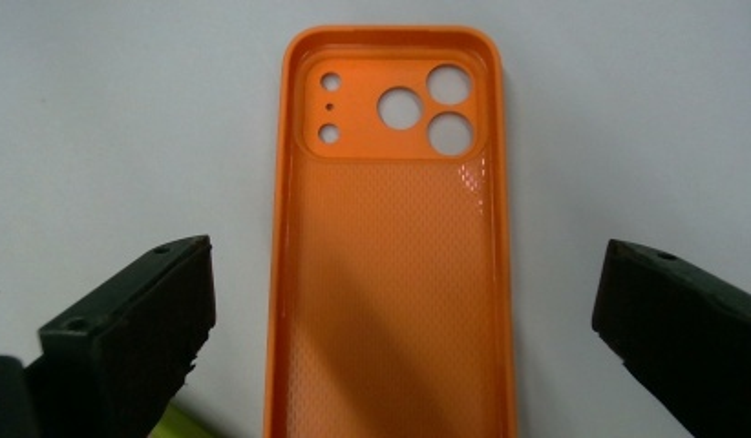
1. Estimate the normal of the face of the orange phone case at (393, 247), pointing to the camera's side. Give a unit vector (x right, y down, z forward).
x=0.00, y=-0.20, z=-0.98
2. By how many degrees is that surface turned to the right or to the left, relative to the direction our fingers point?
2° left.
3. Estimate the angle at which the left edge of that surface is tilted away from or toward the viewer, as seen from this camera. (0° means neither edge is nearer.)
3° toward.
